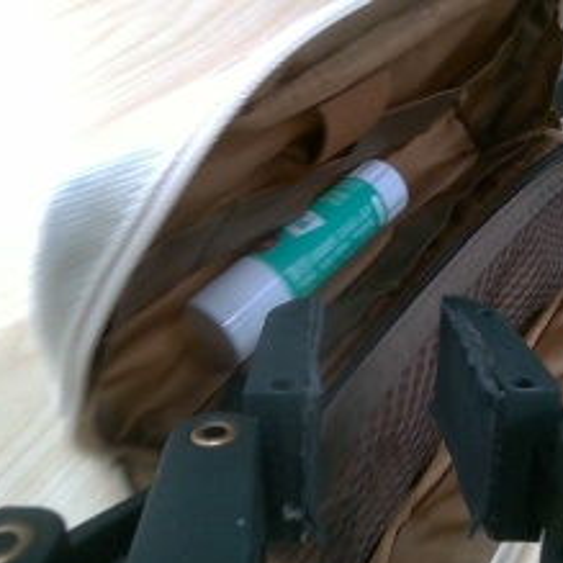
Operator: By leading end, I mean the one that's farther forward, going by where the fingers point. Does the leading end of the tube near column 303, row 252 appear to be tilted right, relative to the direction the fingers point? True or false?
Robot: true
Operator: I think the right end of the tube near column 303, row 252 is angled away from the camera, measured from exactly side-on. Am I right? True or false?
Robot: true
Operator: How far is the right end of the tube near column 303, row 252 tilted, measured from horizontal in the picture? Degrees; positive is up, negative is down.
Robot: 39
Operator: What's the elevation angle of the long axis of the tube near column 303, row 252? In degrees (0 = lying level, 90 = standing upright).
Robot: 0 degrees
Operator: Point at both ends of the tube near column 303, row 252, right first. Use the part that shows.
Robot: column 398, row 173 and column 208, row 330
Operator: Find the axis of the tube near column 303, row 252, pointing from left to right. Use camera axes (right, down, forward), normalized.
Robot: x=0.66, y=-0.56, z=0.50
